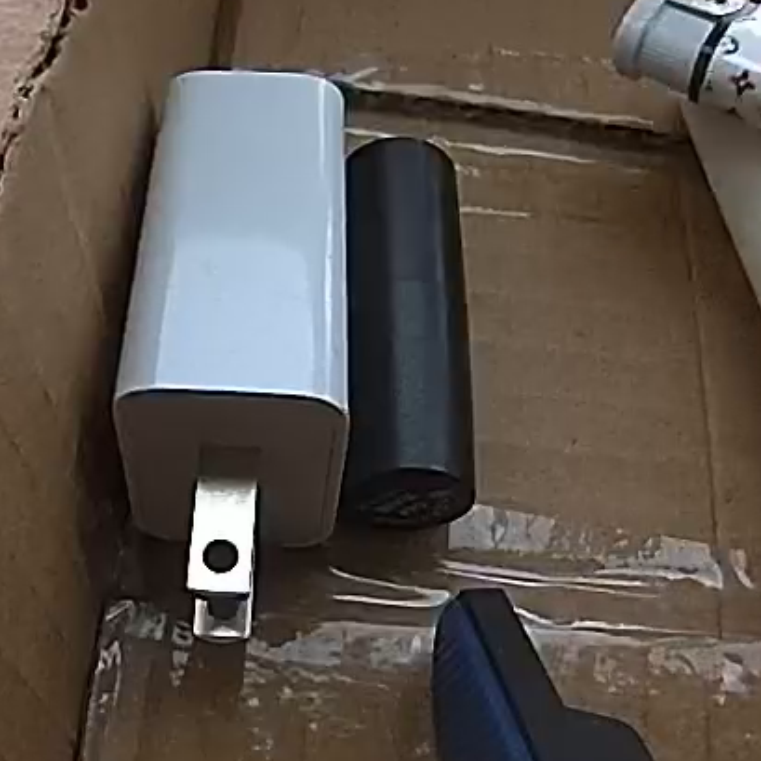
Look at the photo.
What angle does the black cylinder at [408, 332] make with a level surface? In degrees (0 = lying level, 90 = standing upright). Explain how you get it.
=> Ends: upper [398, 138]; lower [414, 525]
Axis, lower to upper (right, down, forward): [-0.02, -0.84, 0.54]
Up: [0.11, -0.51, -0.85]
Result: 2 degrees
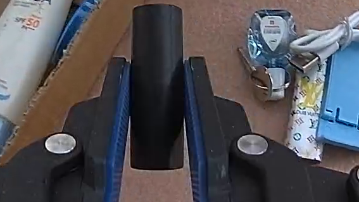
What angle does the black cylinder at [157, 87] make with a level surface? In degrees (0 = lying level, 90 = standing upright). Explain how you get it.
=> Ends: lower [154, 169]; upper [160, 4]
Axis, upper to lower (right, down, forward): [-0.03, 1.00, 0.03]
Up: [-0.07, -0.29, -0.95]
Result: 19 degrees
